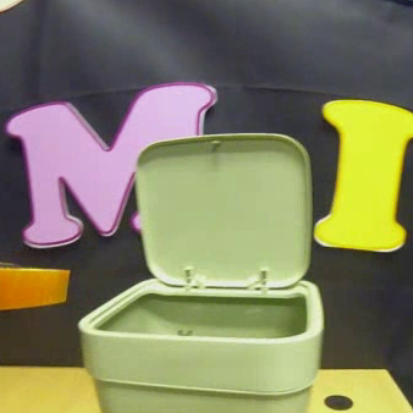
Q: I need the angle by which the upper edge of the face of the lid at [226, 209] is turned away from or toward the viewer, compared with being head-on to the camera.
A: Toward the viewer by 7°.
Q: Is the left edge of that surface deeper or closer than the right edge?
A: Deeper.
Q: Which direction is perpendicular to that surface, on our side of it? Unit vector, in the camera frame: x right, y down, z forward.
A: x=-0.27, y=0.12, z=-0.96
